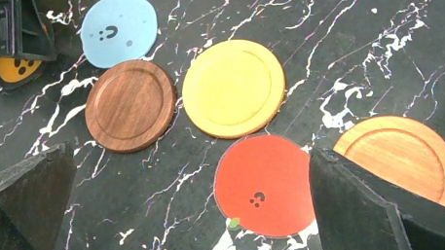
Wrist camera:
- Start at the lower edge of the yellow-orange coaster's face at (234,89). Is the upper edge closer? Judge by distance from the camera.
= No.
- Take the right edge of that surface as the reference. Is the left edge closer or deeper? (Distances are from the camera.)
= Deeper.
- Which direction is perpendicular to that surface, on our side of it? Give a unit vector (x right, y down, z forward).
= [-0.26, -0.29, -0.92]
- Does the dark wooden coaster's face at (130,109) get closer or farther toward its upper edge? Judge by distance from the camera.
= Farther.
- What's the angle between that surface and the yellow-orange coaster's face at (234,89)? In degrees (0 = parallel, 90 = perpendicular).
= 0°.
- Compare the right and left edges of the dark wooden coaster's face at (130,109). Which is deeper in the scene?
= Left.
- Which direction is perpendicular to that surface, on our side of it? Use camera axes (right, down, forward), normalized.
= [-0.27, -0.29, -0.92]
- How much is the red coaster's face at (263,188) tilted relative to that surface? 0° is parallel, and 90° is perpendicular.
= 1°.
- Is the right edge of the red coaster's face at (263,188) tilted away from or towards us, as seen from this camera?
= Towards.
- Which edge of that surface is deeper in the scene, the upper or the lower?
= Upper.
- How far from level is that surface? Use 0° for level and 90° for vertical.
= 1°.
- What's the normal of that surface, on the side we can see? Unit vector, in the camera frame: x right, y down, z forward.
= [-0.27, -0.28, -0.92]
